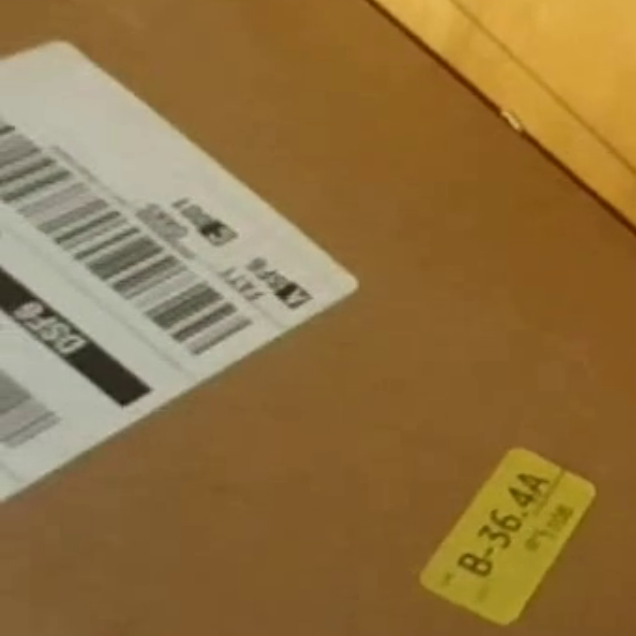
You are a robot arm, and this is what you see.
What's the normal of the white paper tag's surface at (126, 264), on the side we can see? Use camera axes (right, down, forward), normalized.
[0.16, -0.56, -0.81]

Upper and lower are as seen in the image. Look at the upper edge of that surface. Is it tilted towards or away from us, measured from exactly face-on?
Away from us.

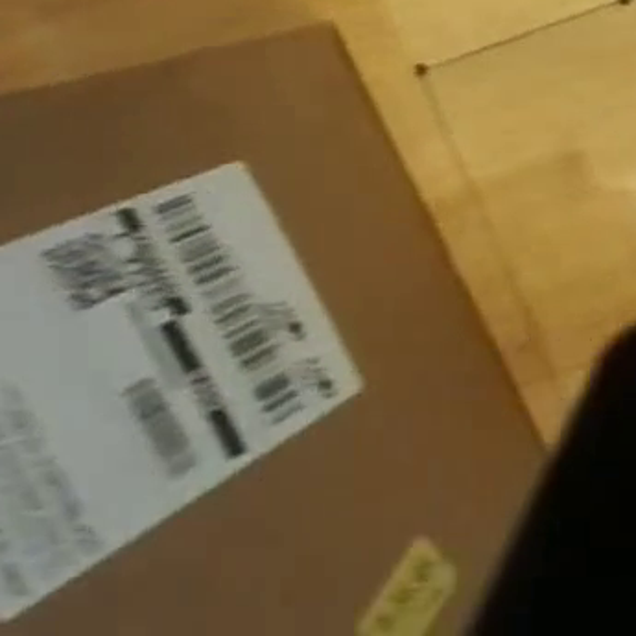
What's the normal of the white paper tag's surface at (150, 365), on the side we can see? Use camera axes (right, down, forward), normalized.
[0.68, -0.31, -0.67]

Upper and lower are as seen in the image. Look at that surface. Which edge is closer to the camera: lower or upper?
The lower edge.

